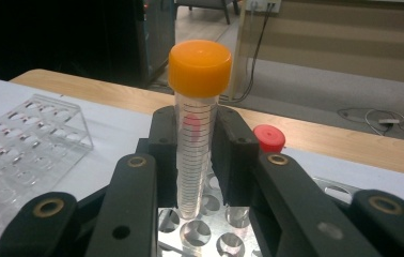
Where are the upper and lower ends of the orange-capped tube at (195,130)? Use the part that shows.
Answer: (201,40) and (189,219)
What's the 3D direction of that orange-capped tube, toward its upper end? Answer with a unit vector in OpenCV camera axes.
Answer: (0.07, -0.73, -0.68)
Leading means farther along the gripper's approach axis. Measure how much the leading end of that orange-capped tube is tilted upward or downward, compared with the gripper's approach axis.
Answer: 64° down
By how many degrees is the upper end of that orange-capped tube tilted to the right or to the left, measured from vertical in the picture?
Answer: 4° right
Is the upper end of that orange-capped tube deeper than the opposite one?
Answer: nope
